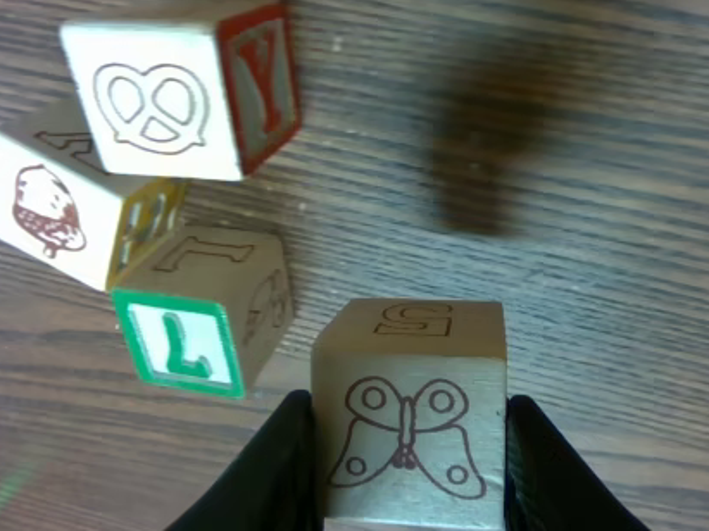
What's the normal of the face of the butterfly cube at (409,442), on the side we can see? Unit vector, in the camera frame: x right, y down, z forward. (-0.18, 0.12, -0.98)
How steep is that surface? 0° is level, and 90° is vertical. 28°
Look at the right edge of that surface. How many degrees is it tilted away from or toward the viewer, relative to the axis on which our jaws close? toward the viewer by 3°
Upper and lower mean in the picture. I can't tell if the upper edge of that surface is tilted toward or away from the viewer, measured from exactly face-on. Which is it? toward the viewer
